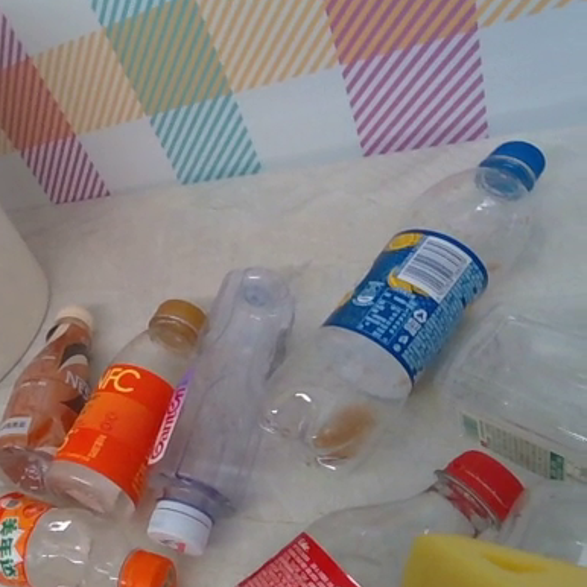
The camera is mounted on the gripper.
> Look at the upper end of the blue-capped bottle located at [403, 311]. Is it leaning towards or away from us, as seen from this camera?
Away.
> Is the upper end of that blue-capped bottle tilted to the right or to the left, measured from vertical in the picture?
Right.
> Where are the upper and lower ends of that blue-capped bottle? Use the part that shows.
[530, 144] and [297, 451]
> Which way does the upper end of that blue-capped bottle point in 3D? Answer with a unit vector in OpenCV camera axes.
[0.55, -0.72, 0.42]
